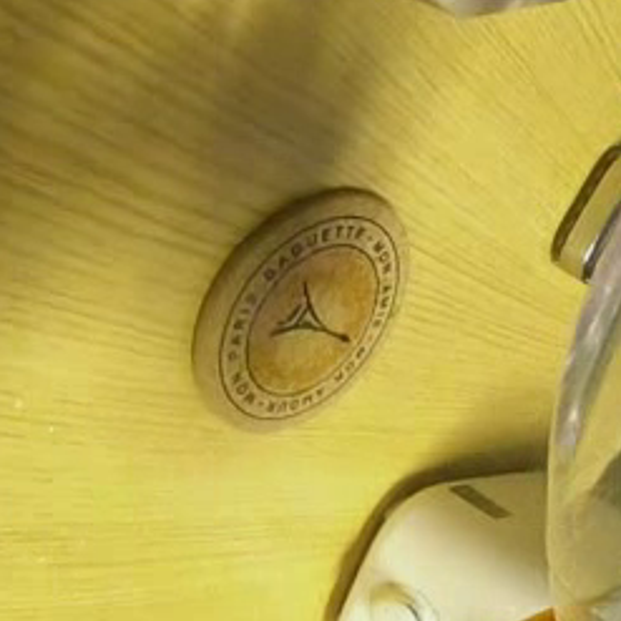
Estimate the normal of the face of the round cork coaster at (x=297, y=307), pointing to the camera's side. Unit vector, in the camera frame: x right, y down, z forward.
[0.68, 0.37, -0.64]

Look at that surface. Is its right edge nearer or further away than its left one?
further away

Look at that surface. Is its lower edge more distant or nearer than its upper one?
more distant

